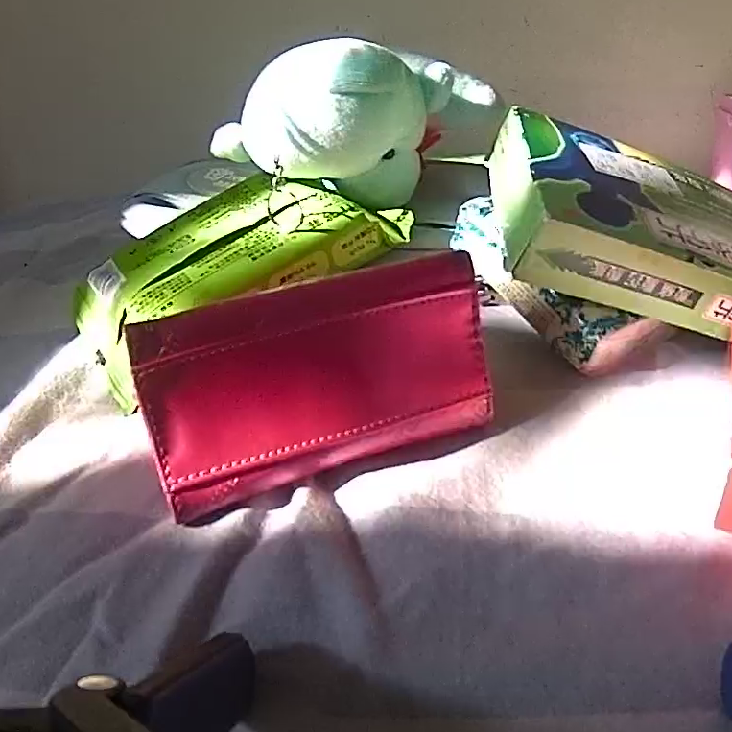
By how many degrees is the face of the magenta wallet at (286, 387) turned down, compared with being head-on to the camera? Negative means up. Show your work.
Normal (right, down, forward): (0.28, 0.08, -0.96)
Result: 6
